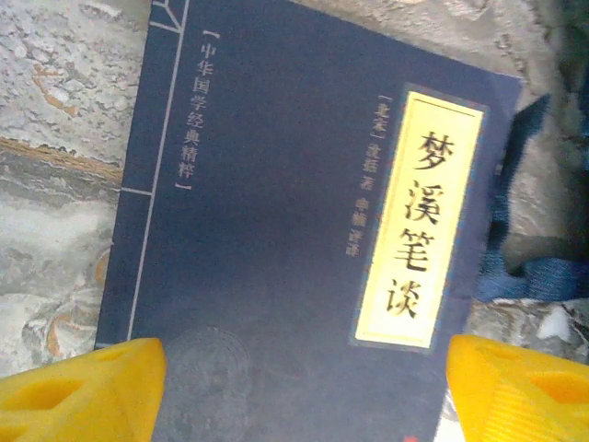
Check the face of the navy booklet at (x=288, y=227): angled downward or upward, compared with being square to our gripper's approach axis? Up.
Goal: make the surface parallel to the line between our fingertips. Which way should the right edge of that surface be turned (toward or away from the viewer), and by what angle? Turn it 14 degrees toward the viewer.
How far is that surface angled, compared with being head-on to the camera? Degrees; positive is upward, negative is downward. -8
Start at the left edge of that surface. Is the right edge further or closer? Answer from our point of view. Further.
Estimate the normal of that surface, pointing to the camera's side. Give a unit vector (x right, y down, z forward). (0.22, 0.11, -0.97)
